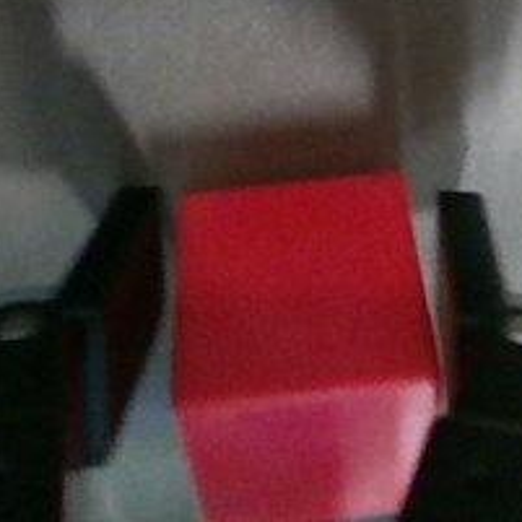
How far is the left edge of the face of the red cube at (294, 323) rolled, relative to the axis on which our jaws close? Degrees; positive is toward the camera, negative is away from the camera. -2
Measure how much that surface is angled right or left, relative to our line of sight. 7 degrees left.
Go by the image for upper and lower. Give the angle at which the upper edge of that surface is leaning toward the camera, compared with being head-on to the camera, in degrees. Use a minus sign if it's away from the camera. -37
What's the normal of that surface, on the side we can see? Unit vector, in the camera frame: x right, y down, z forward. x=-0.12, y=-0.64, z=-0.76
